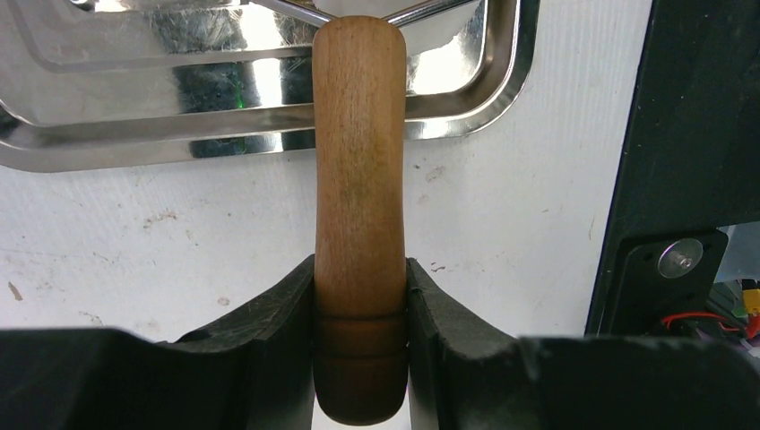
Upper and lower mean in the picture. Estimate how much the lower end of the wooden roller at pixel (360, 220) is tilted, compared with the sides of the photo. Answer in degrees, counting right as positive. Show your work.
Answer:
Ends: lower (365, 424); upper (356, 16)
Result: 1
